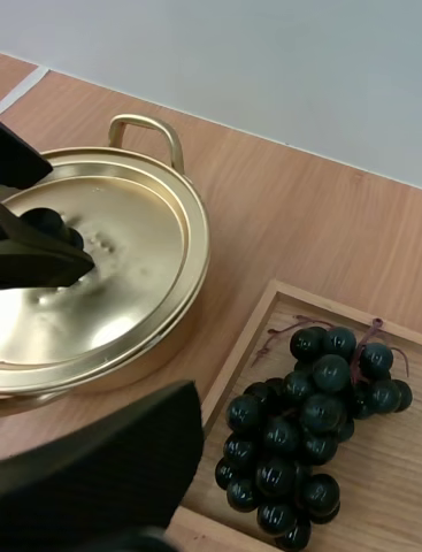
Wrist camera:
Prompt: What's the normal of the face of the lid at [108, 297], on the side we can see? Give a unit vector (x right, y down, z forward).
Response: x=-0.19, y=-0.54, z=-0.82

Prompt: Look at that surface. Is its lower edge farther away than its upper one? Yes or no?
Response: No.

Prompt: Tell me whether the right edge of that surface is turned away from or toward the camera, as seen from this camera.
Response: Toward the camera.

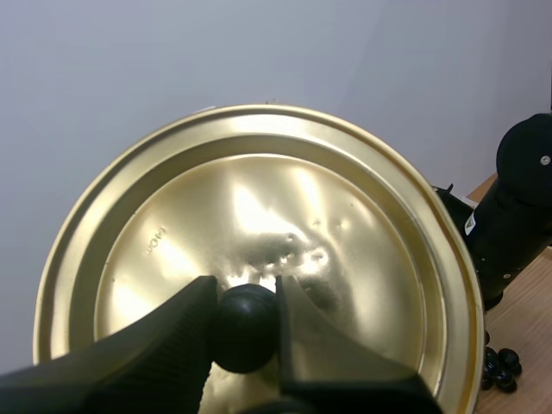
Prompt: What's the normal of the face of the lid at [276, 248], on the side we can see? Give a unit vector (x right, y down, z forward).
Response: x=-0.08, y=-0.14, z=-0.99

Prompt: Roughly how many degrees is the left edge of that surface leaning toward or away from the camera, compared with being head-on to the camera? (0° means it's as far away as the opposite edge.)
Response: Away from the camera by 5°.

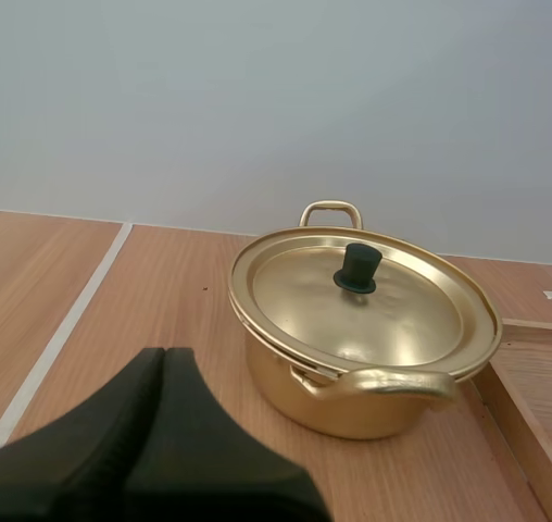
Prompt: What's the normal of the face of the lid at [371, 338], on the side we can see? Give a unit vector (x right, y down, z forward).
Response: x=0.10, y=-0.87, z=-0.48

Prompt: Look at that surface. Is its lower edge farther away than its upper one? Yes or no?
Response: No.

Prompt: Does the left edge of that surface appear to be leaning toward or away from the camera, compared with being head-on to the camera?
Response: Toward the camera.

